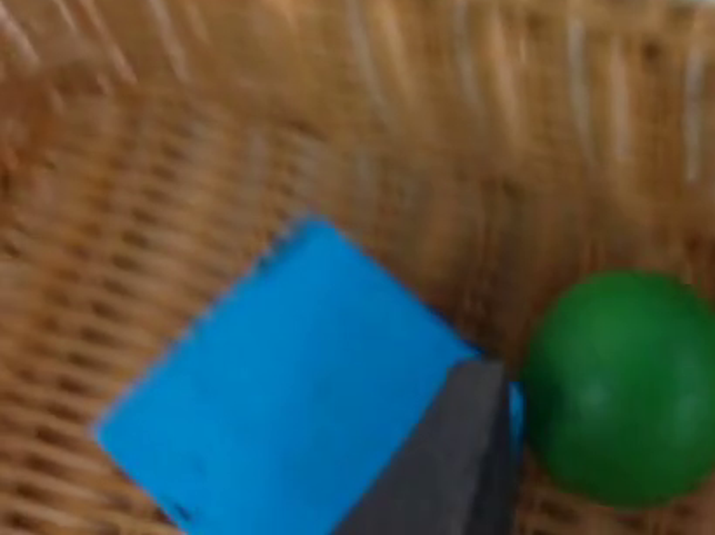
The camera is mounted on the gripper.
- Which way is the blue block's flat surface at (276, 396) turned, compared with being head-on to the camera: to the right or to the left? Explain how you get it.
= Normal (right, down, forward): x=-0.14, y=-0.35, z=-0.93
Result: Left.
